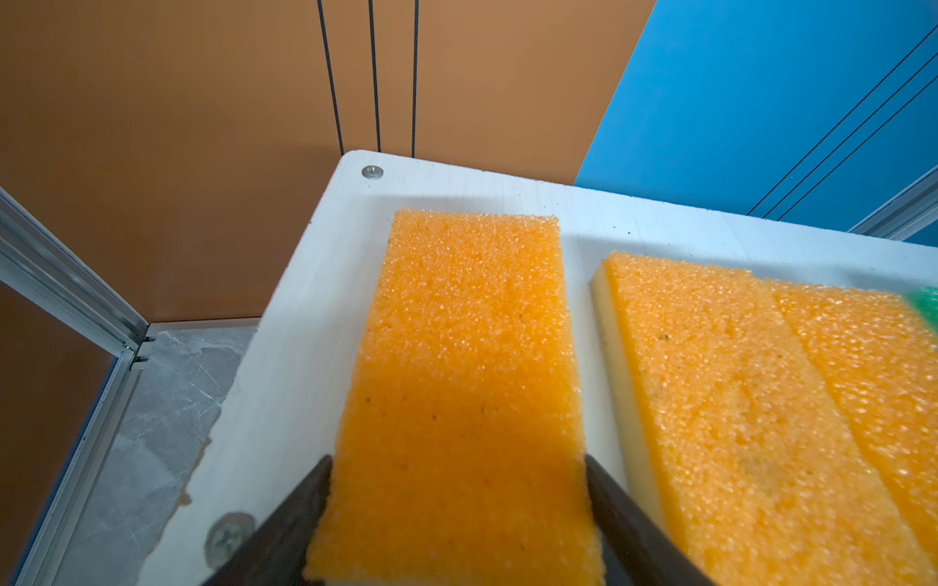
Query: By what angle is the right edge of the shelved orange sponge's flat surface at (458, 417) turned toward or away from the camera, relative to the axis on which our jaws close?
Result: Away from the camera by 2°.
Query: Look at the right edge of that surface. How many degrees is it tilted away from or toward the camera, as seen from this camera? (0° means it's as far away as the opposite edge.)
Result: Away from the camera by 3°.
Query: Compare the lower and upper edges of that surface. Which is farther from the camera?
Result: The upper edge.
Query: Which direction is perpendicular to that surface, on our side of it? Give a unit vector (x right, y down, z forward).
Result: [0.08, -0.54, -0.84]
